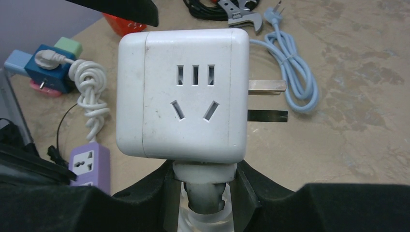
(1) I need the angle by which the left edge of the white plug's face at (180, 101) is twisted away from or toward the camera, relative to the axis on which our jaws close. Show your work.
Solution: Normal (right, down, forward): [-0.18, -0.01, -0.98]
Line between the fingertips: [1.00, 0.00, -0.02]
Result: away by 9 degrees
